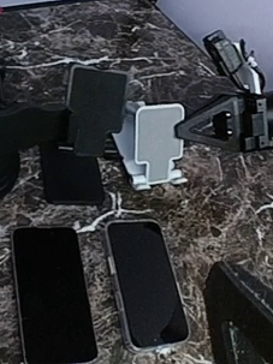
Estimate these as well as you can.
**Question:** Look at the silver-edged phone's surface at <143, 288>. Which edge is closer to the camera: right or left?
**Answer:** left

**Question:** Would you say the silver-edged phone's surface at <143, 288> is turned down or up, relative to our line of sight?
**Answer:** up

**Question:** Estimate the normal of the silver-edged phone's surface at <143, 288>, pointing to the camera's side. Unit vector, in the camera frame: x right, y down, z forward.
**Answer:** x=0.42, y=-0.53, z=-0.73

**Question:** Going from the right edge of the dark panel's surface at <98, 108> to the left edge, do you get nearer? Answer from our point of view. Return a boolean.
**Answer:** true

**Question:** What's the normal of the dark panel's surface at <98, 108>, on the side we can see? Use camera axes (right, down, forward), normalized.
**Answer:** x=0.46, y=0.29, z=-0.84

